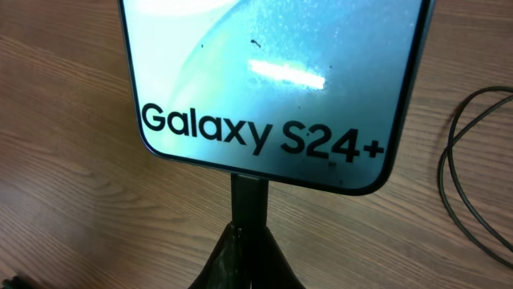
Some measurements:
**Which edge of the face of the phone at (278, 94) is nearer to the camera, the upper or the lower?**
upper

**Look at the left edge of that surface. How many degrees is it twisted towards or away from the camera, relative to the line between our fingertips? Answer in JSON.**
{"direction": "away", "degrees": 14}

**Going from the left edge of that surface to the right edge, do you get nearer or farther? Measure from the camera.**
nearer

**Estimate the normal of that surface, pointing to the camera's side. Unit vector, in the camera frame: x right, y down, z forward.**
x=-0.24, y=0.37, z=-0.90

